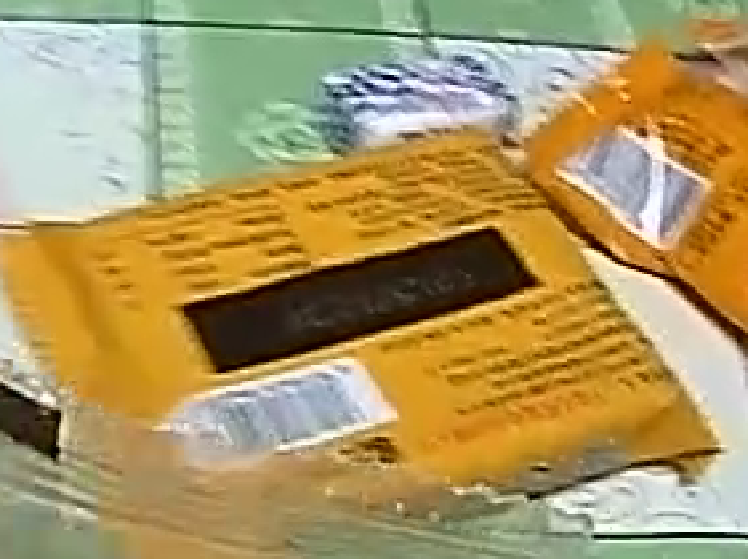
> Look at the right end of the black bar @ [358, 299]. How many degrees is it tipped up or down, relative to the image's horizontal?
16 deg up
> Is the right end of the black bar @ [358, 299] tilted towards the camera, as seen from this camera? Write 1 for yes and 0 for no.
0
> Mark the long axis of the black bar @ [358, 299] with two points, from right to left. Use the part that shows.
[527, 251] and [188, 348]
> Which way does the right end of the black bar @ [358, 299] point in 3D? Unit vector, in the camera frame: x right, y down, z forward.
[0.86, -0.24, 0.45]
